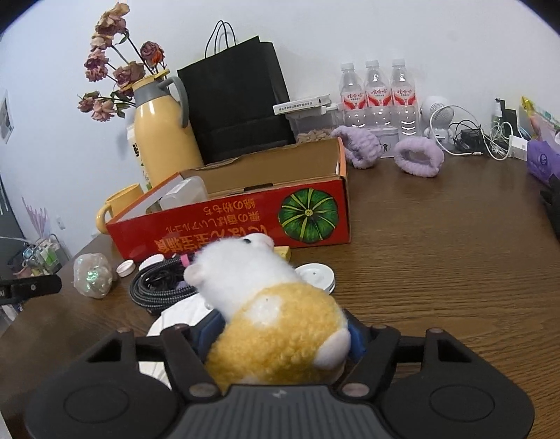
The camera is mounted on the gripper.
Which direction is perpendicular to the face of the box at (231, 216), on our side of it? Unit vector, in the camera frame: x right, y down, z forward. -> (-0.18, 0.49, -0.85)
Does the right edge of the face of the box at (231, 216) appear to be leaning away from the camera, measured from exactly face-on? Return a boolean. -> false
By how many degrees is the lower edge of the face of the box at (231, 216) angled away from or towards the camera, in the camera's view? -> 31° away
